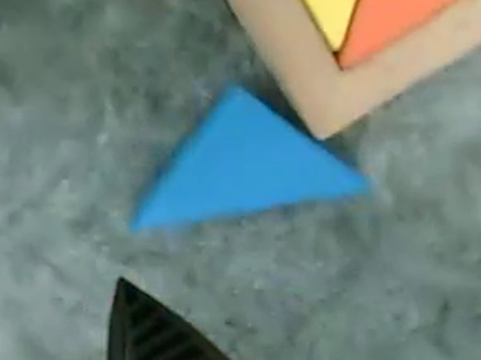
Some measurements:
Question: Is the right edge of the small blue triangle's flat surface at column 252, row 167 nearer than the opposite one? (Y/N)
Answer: N

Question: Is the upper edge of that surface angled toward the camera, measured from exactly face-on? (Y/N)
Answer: Y

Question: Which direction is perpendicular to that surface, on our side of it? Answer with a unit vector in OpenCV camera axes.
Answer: x=0.21, y=0.25, z=-0.95

